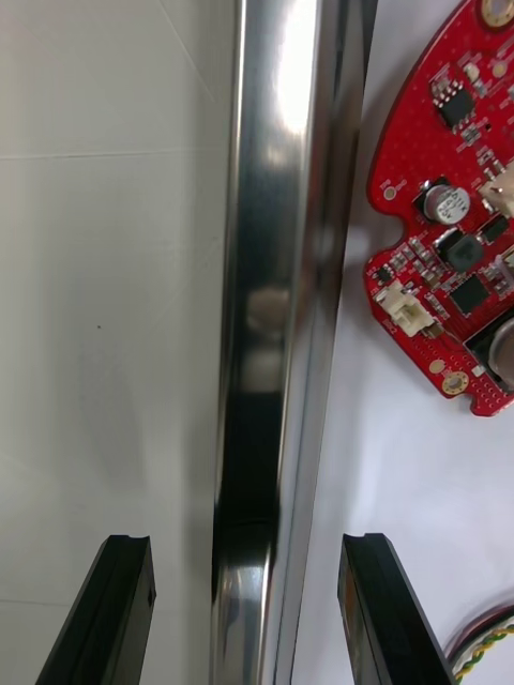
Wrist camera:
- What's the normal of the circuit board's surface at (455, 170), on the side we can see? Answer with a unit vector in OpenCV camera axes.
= (0.10, 0.42, -0.90)
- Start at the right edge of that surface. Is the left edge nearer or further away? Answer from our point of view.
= nearer
